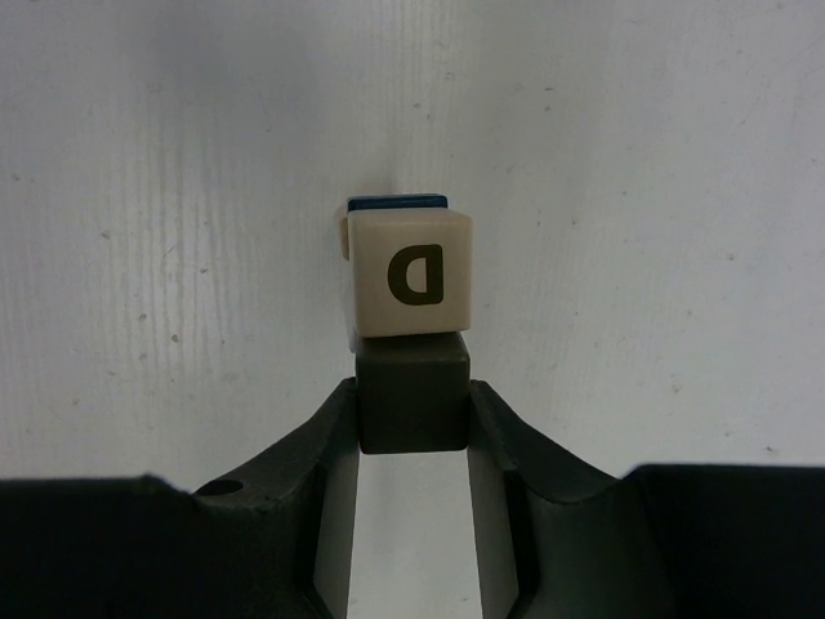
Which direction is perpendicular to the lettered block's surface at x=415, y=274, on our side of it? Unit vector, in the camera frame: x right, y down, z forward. (0.14, 0.18, -0.97)
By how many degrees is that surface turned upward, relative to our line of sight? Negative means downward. -7
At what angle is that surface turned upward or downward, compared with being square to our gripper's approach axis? Up by 39°
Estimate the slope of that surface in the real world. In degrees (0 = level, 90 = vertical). 3°
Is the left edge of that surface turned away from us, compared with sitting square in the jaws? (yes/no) No
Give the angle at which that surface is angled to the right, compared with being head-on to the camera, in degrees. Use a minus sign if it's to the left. 8
